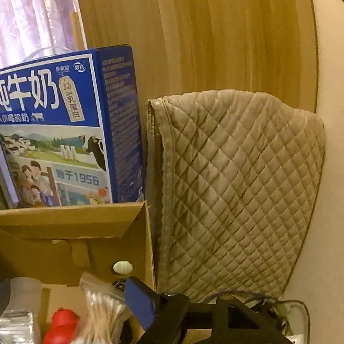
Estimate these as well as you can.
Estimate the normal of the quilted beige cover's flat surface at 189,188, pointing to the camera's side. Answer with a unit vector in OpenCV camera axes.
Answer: [0.29, 0.31, -0.90]
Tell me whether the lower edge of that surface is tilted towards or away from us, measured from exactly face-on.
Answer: away
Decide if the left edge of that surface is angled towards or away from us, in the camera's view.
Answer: towards
